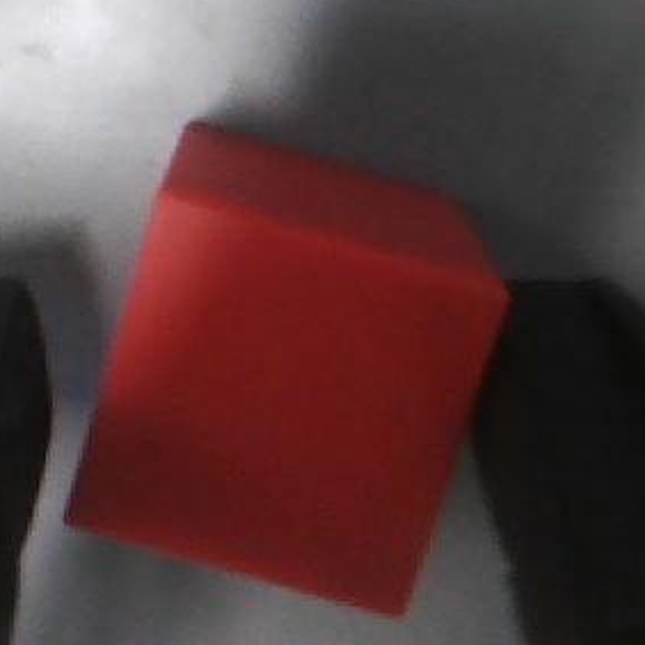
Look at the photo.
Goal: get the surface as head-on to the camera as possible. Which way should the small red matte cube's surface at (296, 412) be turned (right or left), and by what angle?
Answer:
turn it 7 degrees left
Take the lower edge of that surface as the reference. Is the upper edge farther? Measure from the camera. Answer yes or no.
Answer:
no
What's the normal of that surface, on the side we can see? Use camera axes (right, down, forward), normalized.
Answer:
(0.13, 0.33, -0.94)
